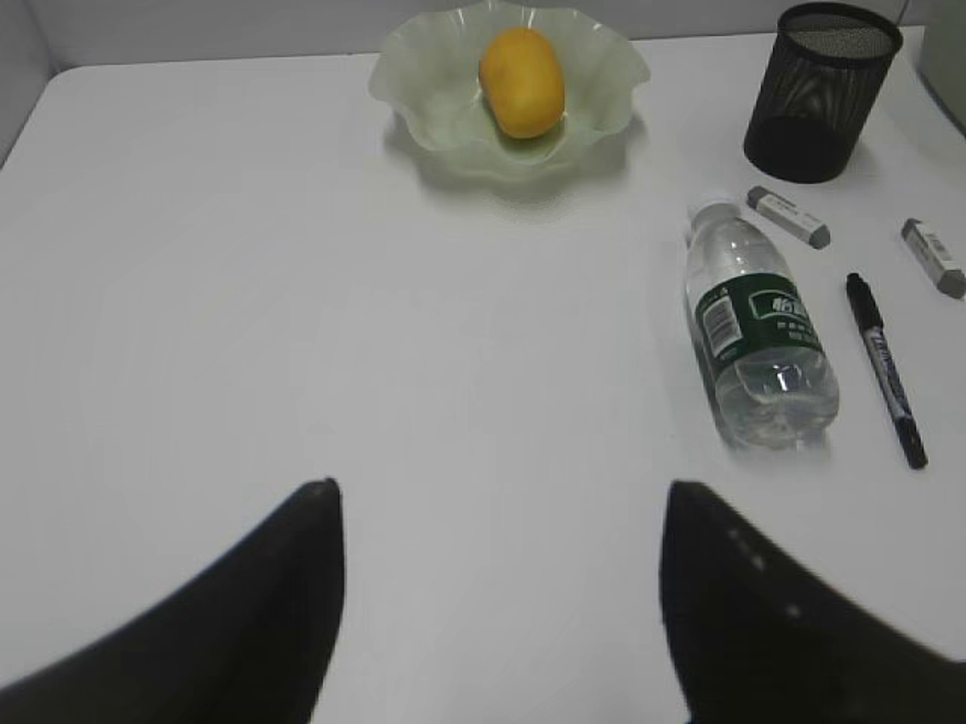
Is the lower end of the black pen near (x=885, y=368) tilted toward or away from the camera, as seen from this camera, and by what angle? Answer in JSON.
{"direction": "toward", "degrees": 35}
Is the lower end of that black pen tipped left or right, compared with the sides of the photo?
Right.
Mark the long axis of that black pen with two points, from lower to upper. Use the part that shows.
(x=920, y=468) and (x=851, y=273)
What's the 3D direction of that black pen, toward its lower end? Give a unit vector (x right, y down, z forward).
(-0.06, 0.79, -0.61)
